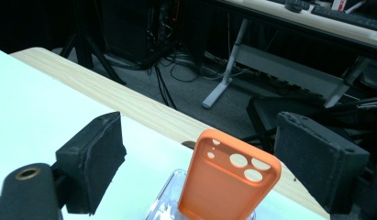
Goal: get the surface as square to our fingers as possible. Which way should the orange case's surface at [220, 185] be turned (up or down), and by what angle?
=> Turn it 14 deg up.
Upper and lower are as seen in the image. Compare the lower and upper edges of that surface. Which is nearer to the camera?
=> The upper edge.
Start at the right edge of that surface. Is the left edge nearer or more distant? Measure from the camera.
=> More distant.
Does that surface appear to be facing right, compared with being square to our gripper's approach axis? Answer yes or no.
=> No.
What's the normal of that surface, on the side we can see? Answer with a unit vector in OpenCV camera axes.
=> x=-0.40, y=0.48, z=-0.78
